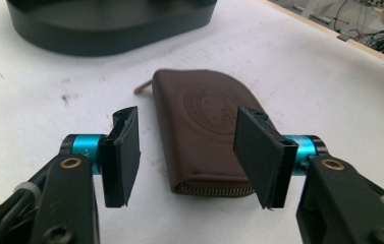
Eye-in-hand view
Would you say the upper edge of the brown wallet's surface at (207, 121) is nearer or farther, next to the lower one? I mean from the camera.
Farther.

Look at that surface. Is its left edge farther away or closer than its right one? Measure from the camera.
Closer.

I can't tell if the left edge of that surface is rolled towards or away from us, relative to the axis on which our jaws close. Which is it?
Towards.

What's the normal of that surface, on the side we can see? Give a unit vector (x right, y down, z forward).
x=0.31, y=-0.63, z=-0.71

